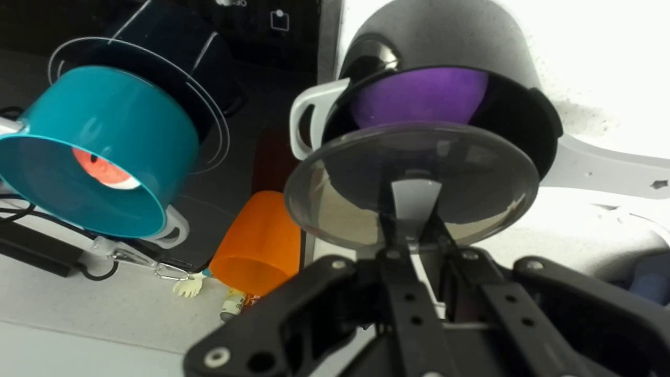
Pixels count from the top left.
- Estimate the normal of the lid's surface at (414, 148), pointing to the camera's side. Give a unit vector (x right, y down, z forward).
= [-0.04, 0.83, -0.56]
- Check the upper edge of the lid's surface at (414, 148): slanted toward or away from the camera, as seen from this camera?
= Toward
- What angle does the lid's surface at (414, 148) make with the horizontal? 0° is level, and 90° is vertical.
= 8°
